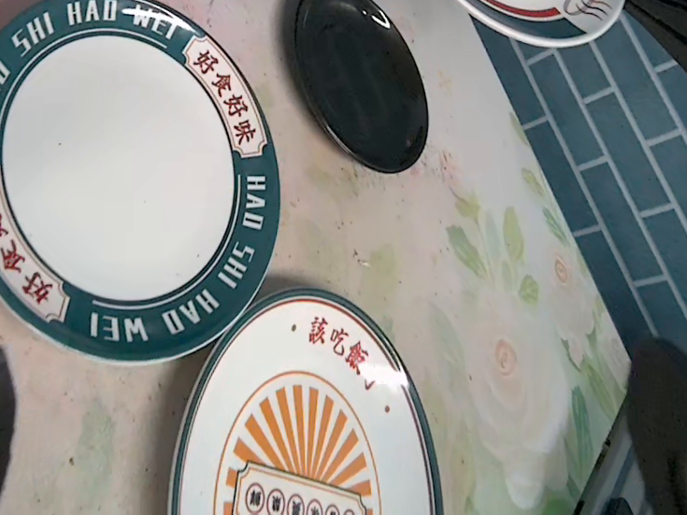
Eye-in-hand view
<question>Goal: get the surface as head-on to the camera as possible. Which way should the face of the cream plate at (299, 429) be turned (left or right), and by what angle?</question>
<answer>Turn it 41° left</answer>
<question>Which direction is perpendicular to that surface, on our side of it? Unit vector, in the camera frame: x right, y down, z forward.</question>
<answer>[0.70, -0.18, -0.69]</answer>
